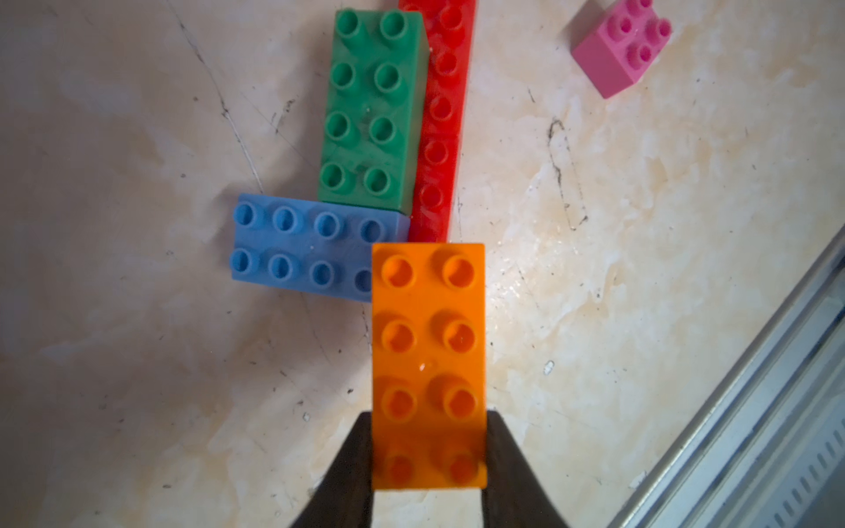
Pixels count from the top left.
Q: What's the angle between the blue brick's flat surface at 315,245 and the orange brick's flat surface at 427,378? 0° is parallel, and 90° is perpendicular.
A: 10°
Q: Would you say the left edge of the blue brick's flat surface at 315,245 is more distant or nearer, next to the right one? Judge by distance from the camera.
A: more distant
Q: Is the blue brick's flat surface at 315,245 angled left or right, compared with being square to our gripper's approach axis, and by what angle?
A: left by 9°
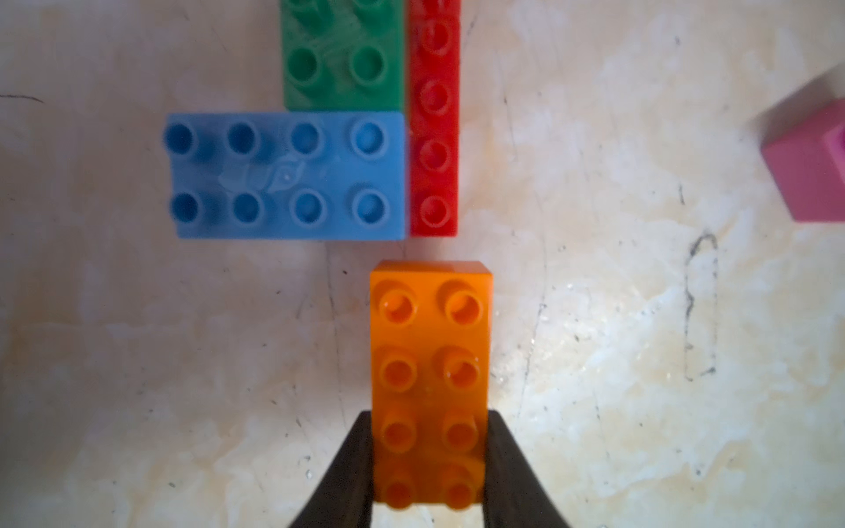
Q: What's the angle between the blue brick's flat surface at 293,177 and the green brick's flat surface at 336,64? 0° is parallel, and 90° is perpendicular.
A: 4°
